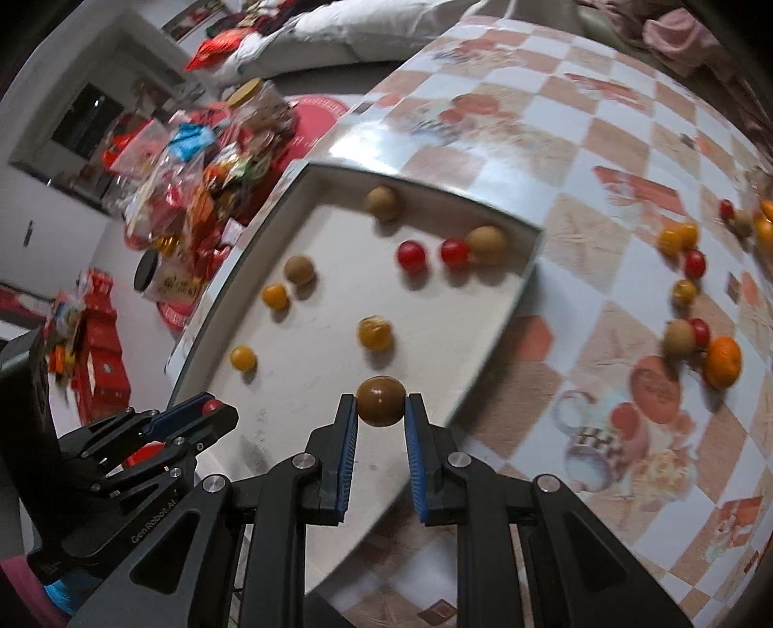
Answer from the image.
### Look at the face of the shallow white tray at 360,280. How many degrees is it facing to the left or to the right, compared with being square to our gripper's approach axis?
to the left by 23°

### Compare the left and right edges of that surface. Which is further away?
the left edge

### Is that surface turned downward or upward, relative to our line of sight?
upward

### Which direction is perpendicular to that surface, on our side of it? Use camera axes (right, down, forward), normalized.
[-0.31, -0.30, -0.90]

